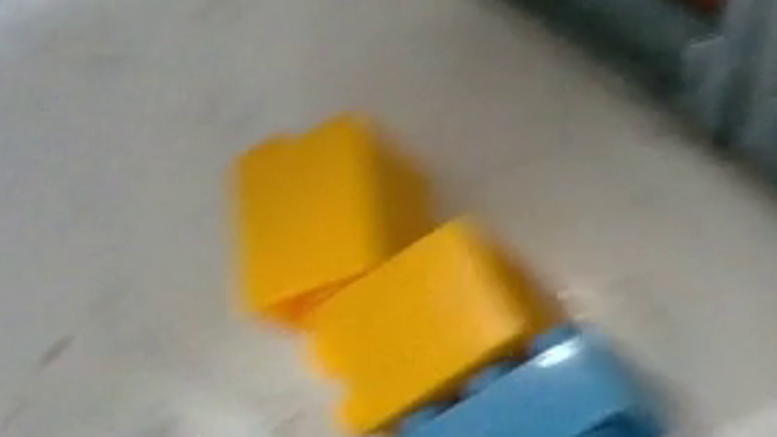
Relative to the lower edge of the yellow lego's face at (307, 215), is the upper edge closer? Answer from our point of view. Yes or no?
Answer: No
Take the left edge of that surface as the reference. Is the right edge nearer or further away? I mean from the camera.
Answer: Nearer
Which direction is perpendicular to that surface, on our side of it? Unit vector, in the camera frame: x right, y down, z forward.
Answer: (-0.50, -0.36, -0.79)
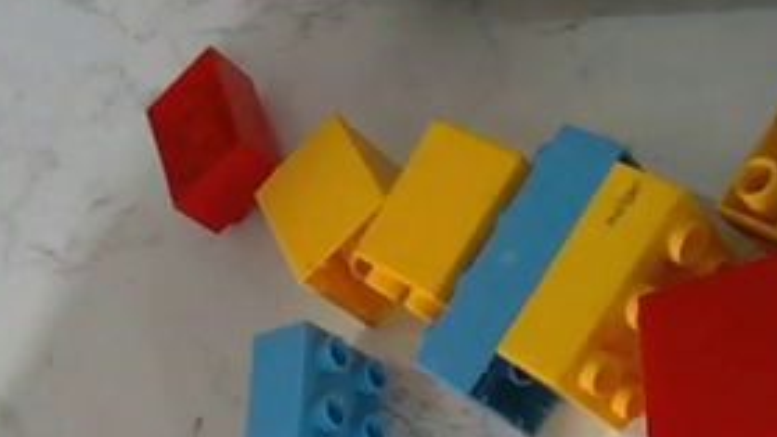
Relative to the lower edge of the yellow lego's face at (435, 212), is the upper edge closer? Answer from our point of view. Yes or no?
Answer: No
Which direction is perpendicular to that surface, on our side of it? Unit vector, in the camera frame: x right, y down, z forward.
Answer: (-0.58, -0.44, -0.68)
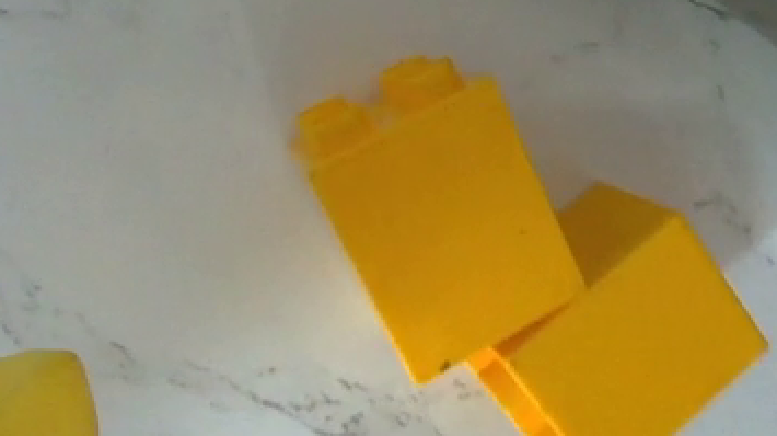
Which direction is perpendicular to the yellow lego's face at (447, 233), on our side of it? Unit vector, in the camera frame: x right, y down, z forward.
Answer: (0.18, 0.19, -0.96)
